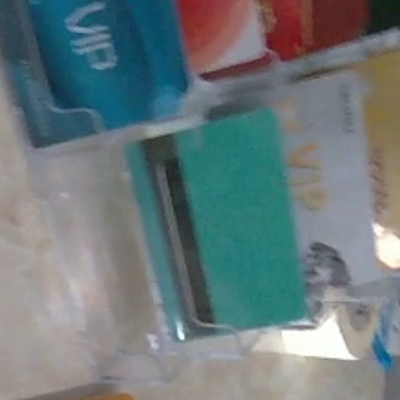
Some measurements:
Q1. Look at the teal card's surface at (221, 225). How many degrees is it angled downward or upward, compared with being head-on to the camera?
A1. Downward by 20°.

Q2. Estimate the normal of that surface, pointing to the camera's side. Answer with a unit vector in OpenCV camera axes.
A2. [0.09, 0.32, -0.95]

